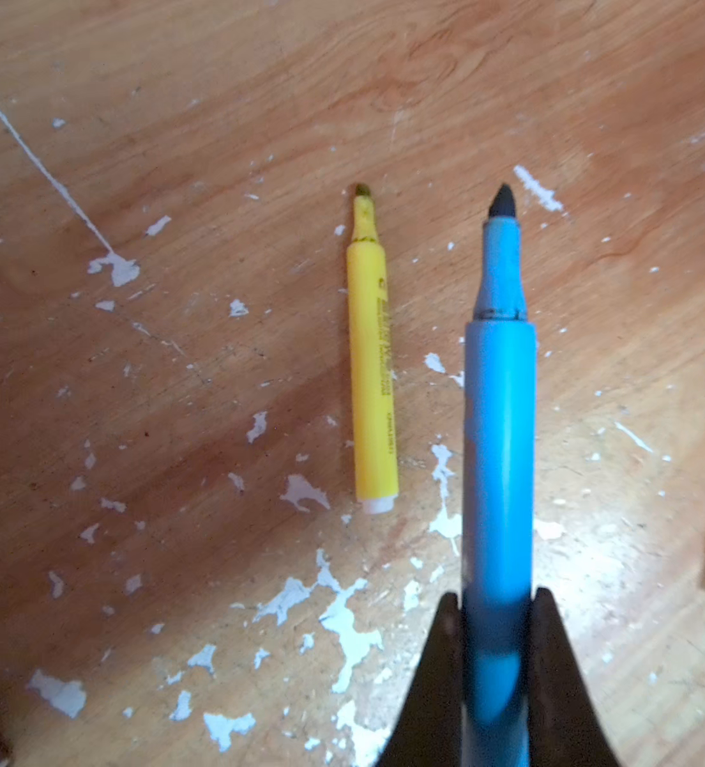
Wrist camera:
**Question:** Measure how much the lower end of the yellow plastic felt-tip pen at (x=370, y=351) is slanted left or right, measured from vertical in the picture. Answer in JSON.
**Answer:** {"direction": "right", "degrees": 2}

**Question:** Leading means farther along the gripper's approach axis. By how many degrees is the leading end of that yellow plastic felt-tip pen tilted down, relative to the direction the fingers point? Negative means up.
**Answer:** -56

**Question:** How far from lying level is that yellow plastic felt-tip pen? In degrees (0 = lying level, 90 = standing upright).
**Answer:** 0°

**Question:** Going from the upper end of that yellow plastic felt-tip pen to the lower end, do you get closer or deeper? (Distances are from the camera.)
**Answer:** Closer

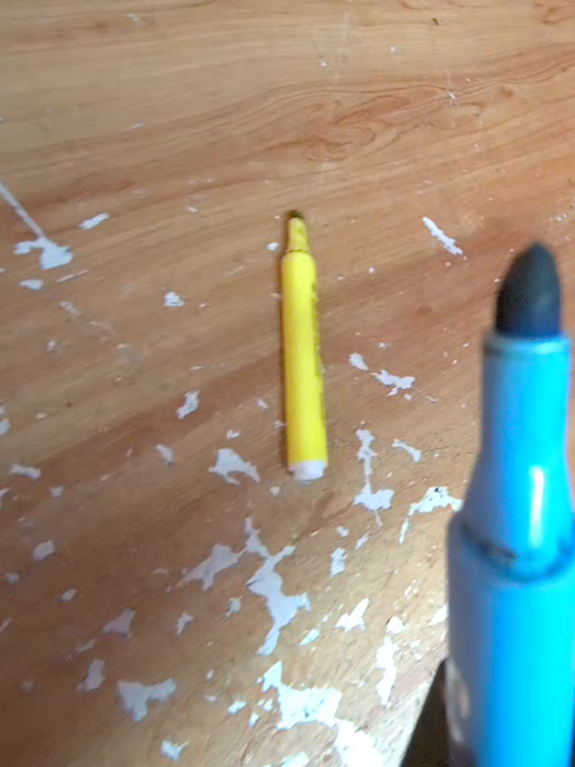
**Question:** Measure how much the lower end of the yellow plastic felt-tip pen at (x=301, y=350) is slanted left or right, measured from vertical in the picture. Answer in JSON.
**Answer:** {"direction": "right", "degrees": 3}

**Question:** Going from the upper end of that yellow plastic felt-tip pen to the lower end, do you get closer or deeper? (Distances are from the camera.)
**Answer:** Closer

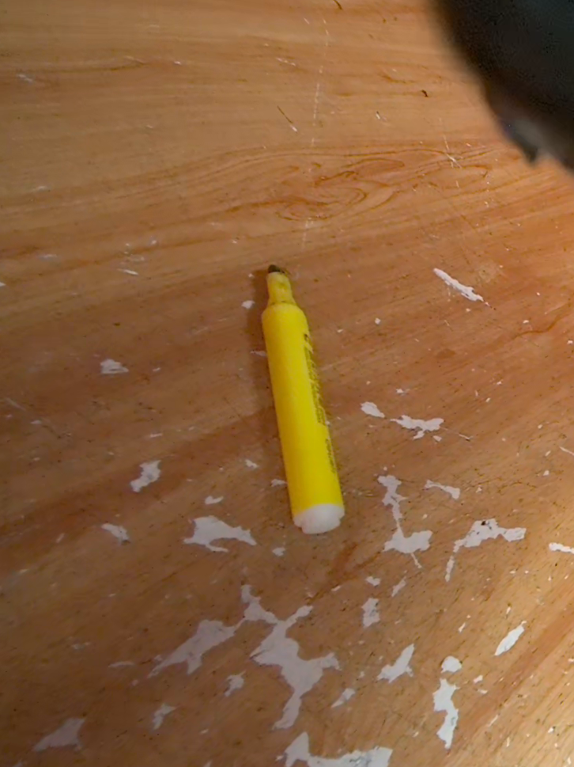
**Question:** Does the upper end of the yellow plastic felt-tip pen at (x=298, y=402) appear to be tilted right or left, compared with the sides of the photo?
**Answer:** Left

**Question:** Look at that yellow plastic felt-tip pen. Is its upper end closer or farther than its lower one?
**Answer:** Farther

